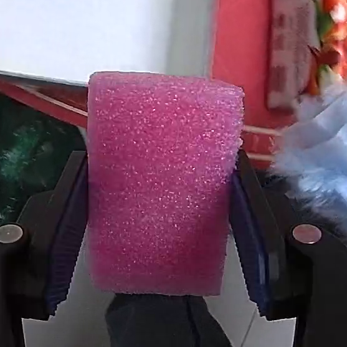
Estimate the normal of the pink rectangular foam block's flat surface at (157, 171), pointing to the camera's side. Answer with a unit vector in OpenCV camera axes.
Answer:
x=0.05, y=0.33, z=-0.94
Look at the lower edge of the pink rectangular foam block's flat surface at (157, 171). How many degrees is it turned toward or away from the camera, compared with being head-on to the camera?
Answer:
19° away
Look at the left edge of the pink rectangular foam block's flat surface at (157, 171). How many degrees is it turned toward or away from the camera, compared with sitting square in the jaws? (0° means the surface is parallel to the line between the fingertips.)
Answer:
0°
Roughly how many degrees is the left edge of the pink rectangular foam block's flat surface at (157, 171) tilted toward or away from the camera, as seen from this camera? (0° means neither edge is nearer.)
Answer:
1° toward
